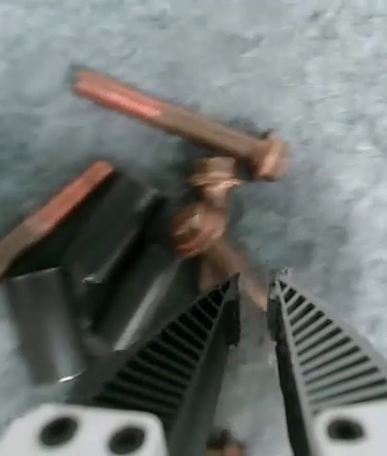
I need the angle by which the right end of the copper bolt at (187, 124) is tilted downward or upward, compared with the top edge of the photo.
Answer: 22° down
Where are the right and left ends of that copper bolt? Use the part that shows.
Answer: (287, 164) and (74, 78)
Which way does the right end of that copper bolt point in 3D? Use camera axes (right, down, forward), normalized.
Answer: (0.94, 0.33, 0.09)
